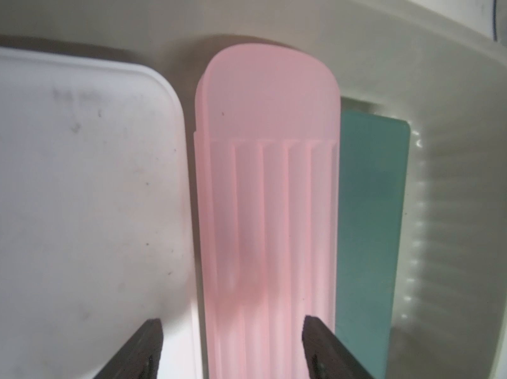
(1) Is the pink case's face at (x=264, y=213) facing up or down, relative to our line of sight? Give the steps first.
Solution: Normal (right, down, forward): (0.51, 0.10, -0.86)
Result: Down.
